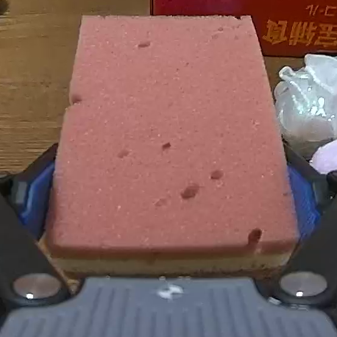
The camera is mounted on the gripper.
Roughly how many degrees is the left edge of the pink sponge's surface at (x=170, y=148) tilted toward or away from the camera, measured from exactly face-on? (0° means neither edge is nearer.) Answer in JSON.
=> {"direction": "toward", "degrees": 1}
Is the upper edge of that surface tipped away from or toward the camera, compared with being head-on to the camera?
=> Away.
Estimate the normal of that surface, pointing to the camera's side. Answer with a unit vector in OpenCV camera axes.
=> [0.02, -0.56, -0.83]
